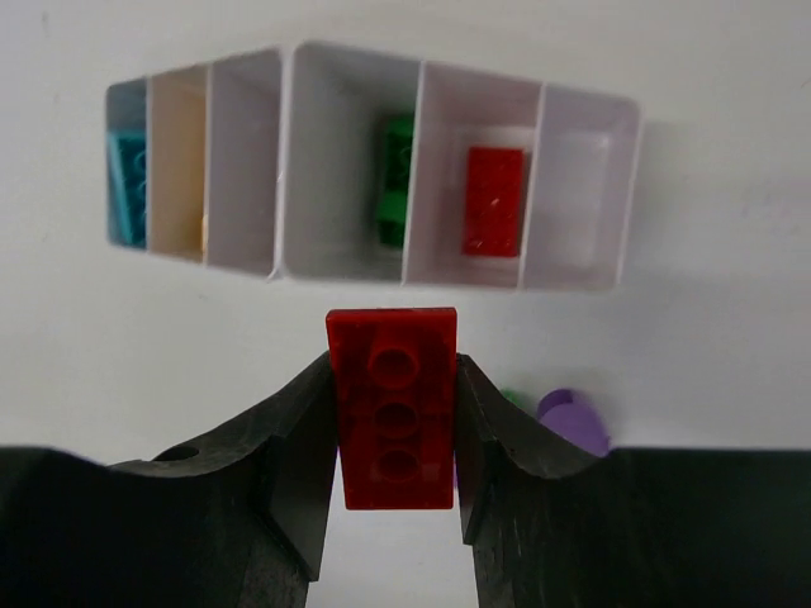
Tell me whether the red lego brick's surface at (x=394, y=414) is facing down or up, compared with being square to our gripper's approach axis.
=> Up.
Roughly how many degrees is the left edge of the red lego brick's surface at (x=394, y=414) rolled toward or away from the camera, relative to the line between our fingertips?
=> 0 deg.
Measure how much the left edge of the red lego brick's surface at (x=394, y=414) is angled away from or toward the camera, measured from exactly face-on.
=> Away from the camera by 3 deg.
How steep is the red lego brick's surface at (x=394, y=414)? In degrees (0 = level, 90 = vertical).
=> 15 deg.
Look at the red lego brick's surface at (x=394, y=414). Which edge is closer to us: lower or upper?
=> The upper edge.
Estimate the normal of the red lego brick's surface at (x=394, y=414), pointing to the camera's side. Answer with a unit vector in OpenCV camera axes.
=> (-0.03, 0.32, -0.95)
